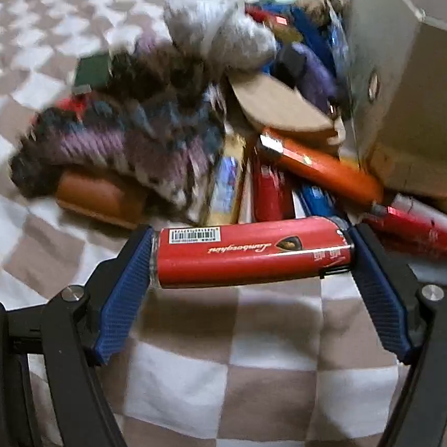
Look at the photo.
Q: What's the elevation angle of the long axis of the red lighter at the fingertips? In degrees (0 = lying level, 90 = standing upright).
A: 6°
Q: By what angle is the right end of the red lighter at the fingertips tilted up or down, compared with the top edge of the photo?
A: up by 6°
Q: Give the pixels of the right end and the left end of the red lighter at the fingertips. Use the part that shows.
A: (353, 241) and (153, 260)
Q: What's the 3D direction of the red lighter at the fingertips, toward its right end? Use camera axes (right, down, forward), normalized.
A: x=1.00, y=-0.08, z=0.02
